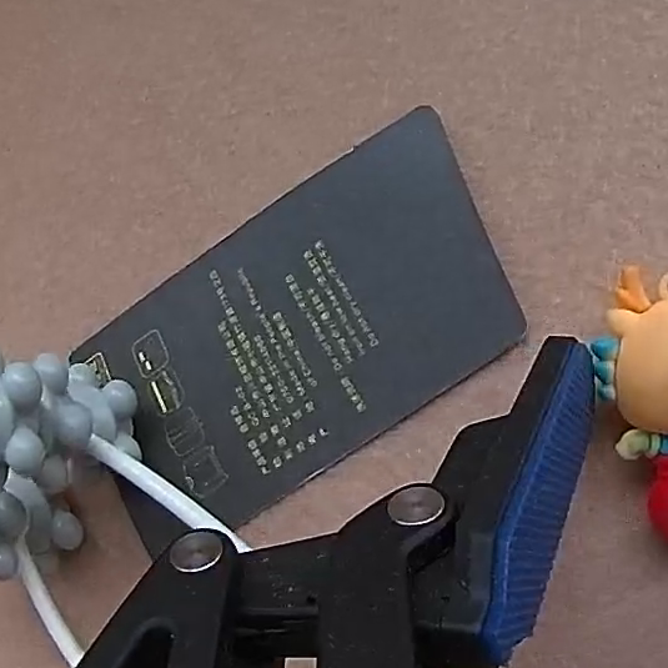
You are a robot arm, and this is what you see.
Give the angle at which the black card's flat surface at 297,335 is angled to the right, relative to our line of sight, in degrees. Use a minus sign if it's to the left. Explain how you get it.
Normal (right, down, forward): (-0.32, -0.16, -0.93)
Result: -22
